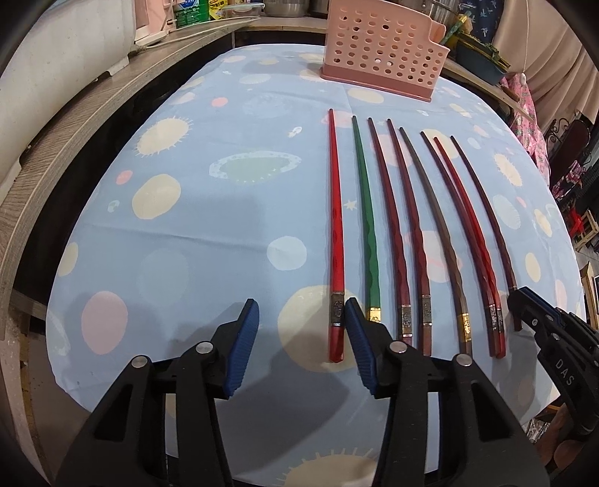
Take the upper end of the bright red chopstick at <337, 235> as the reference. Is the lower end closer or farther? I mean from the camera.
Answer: Closer
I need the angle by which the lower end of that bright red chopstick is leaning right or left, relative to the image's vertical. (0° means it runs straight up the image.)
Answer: 1° right
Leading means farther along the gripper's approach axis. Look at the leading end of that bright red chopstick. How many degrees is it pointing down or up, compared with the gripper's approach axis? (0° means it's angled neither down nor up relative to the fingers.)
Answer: 47° up
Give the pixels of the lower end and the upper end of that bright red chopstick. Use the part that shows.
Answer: <335, 362> and <330, 109>
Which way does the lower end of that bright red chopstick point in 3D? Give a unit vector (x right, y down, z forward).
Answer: x=-0.06, y=0.88, z=-0.46
